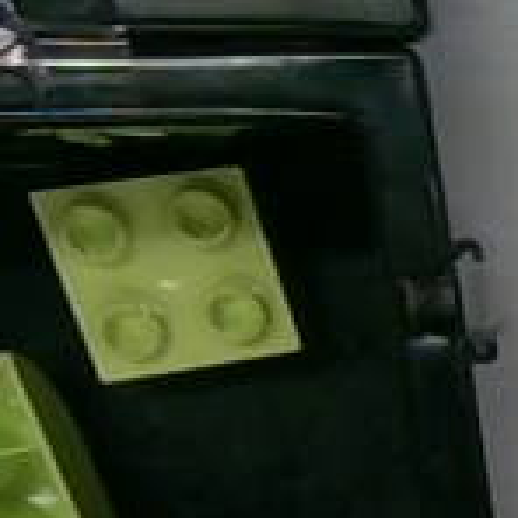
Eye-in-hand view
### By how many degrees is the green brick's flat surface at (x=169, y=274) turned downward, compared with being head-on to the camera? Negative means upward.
3

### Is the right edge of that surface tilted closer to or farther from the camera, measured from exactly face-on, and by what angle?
12° closer to the camera.

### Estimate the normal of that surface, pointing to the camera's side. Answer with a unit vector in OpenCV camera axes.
x=-0.16, y=0.03, z=-0.99

